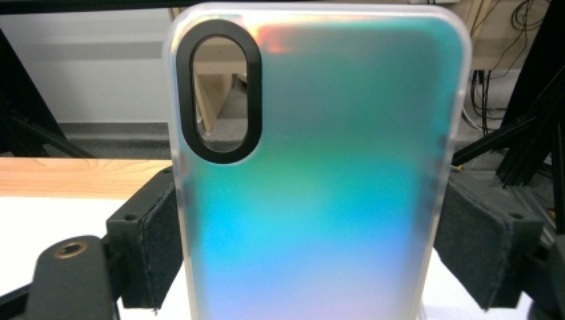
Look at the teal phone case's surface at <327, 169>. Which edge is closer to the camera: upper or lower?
Upper
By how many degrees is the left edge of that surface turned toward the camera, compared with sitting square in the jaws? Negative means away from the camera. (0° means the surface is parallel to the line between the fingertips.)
1
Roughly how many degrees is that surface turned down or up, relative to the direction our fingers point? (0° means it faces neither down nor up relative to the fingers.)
1 deg down
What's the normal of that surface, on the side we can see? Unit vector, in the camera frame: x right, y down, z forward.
x=0.02, y=0.33, z=-0.94
